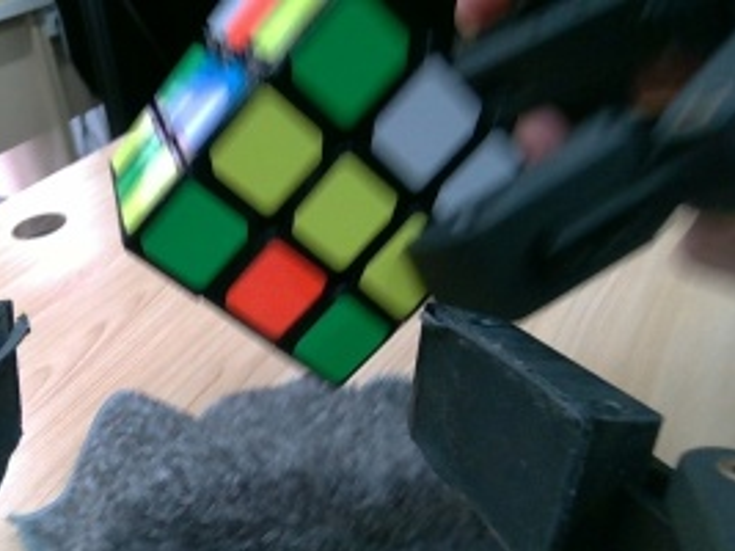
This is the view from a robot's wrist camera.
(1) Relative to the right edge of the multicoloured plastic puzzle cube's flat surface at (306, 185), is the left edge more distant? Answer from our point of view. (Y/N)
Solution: N
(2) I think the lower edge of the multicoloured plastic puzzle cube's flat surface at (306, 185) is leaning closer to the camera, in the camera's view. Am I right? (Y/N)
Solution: N
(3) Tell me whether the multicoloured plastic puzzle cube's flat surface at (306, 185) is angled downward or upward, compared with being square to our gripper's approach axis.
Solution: Down
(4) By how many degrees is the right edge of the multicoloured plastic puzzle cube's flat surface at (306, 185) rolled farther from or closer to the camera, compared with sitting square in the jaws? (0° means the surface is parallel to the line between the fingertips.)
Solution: 3° farther
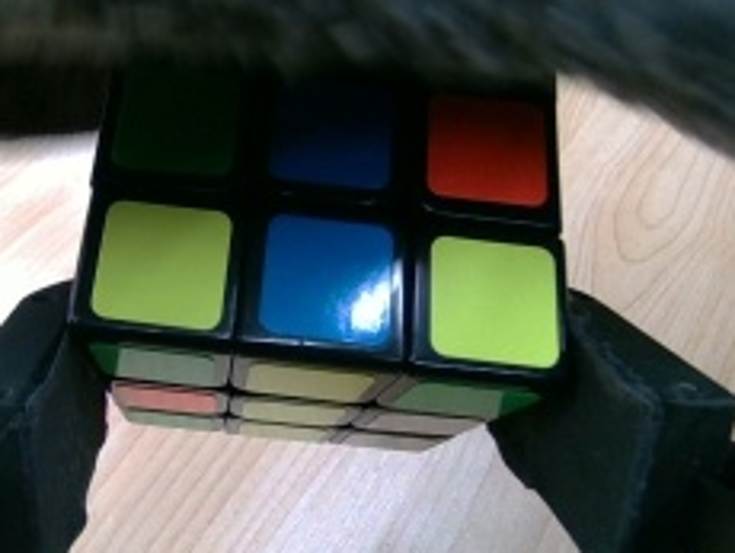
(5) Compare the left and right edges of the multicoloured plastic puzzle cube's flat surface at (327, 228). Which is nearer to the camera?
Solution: Left
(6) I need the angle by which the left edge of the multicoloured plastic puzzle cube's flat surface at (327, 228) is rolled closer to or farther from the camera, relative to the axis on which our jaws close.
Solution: 1° closer
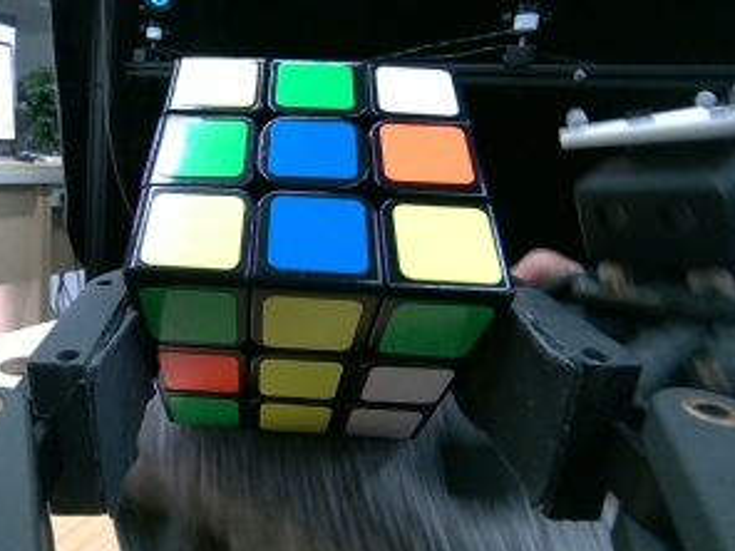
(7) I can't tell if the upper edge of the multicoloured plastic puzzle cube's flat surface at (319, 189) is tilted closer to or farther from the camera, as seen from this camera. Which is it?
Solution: Farther
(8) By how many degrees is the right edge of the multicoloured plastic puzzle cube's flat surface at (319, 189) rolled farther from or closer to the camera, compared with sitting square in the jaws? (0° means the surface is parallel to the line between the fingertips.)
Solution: 1° closer
